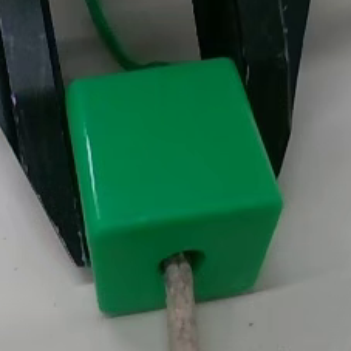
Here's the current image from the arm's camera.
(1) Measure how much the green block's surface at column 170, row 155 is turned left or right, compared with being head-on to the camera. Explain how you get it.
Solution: Normal (right, down, forward): (0.05, -0.57, -0.82)
Result: Right by 3 deg.
